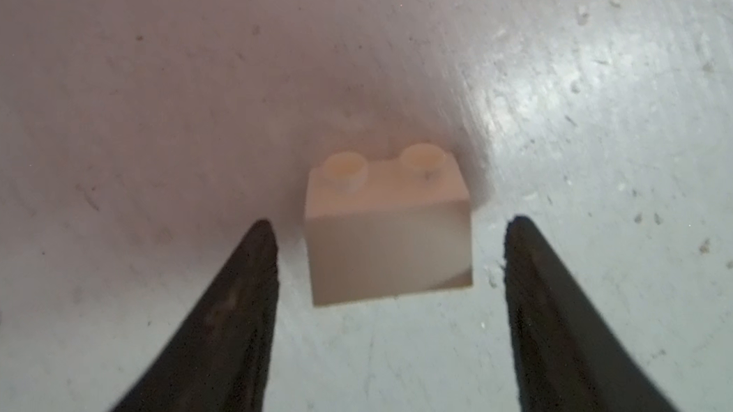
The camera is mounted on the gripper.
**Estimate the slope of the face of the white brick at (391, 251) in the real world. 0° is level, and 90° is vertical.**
1°.

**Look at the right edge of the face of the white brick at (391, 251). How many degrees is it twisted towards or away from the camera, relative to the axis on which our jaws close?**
Away by 5°.

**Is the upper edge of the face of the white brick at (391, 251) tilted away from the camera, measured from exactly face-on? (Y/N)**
N

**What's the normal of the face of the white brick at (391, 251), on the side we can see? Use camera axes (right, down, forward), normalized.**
(0.06, 0.60, -0.80)

